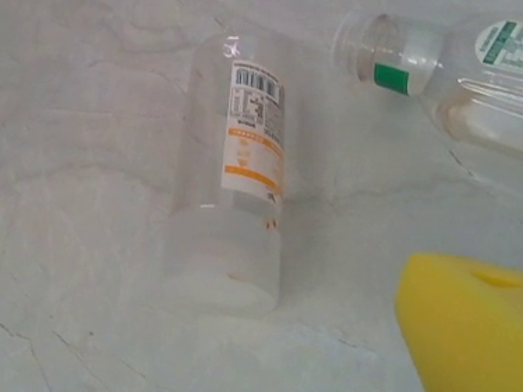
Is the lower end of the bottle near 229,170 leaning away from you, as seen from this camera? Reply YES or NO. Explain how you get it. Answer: Ends: lower 216,313; upper 240,35
Axis, upper to lower (right, down, forward): (-0.07, 0.90, -0.42)
Result: NO
